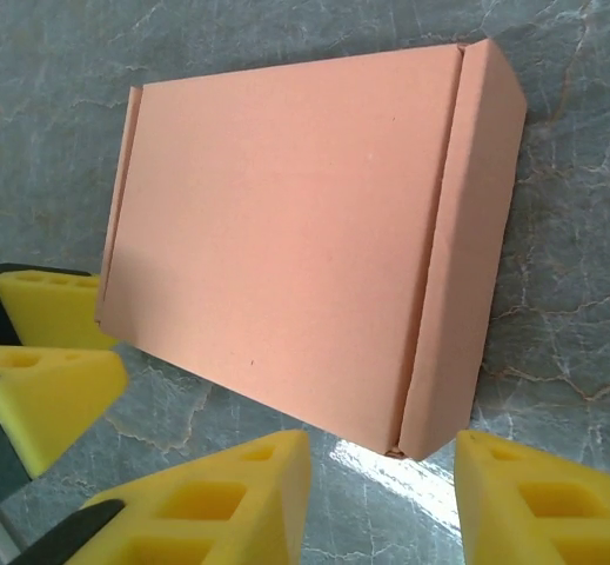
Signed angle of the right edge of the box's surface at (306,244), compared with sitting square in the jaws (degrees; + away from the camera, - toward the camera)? -32
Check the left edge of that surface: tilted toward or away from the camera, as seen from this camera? away from the camera
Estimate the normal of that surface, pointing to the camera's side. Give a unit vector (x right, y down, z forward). [-0.66, -0.07, -0.75]
